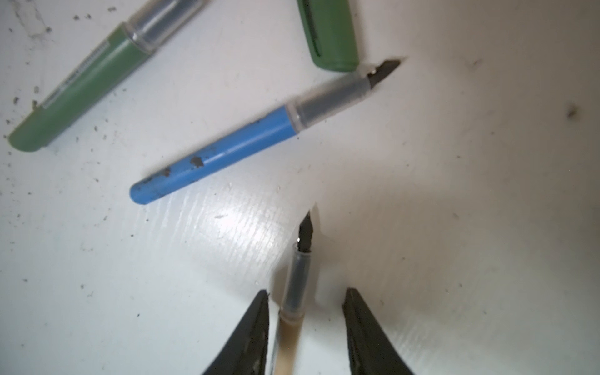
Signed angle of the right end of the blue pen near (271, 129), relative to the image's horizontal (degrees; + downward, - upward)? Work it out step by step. Ends: right (401, 65); left (131, 198)
Result: -26
